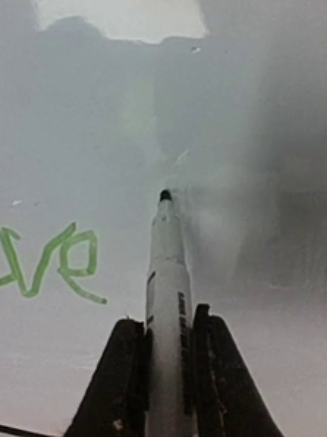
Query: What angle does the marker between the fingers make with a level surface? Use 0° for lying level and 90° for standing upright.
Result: 41°
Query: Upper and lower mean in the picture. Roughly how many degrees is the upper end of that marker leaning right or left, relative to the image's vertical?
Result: 1° left
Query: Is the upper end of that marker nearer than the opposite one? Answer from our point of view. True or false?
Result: false
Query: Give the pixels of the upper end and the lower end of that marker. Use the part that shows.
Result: (x=166, y=191) and (x=169, y=436)
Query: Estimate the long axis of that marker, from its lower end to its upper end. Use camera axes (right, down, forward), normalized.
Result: x=0.00, y=-0.40, z=0.92
